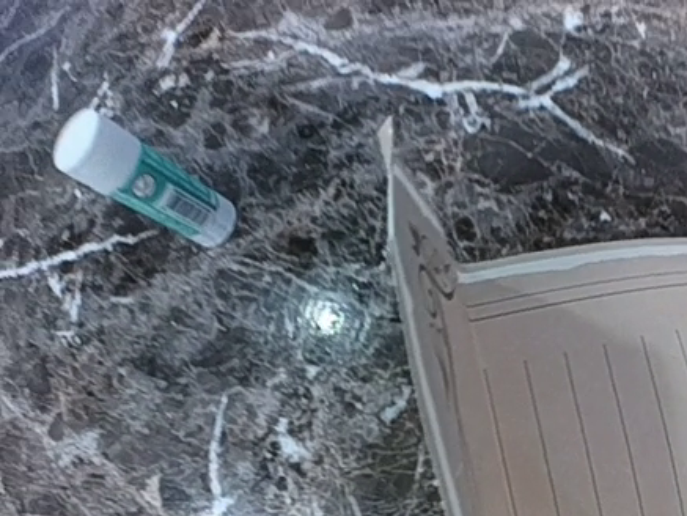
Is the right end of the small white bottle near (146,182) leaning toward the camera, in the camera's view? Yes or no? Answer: no
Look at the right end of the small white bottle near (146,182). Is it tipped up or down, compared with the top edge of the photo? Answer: down
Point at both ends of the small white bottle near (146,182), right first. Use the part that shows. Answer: (231,233) and (61,130)
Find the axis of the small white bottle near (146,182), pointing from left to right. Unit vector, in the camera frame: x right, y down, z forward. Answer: x=0.41, y=0.32, z=0.86
